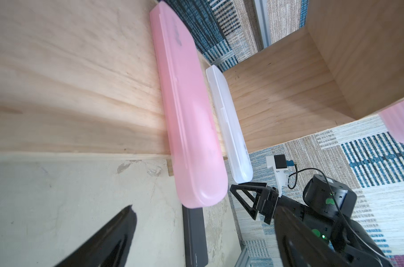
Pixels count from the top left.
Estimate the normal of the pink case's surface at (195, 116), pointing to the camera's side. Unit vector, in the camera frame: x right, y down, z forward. (0.82, -0.32, -0.47)
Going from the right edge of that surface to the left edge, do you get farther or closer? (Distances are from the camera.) closer
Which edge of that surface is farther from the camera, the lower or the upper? upper
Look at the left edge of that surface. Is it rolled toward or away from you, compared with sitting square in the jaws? toward
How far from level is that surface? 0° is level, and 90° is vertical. 2 degrees
